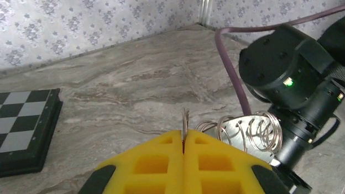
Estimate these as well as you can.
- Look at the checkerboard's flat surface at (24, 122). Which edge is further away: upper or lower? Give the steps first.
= Normal (right, down, forward): x=0.07, y=-0.76, z=-0.65
Result: The upper edge.
